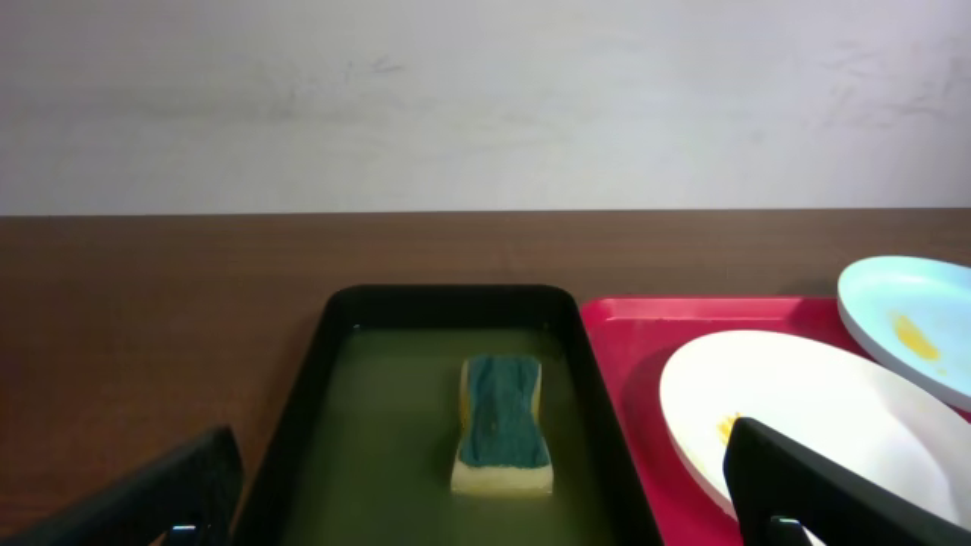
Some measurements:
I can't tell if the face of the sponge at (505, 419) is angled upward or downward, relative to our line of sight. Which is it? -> upward
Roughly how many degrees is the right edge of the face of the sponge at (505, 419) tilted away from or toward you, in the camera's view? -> away from me by 6 degrees
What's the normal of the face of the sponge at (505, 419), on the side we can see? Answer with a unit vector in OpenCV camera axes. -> [0.05, -0.83, -0.55]
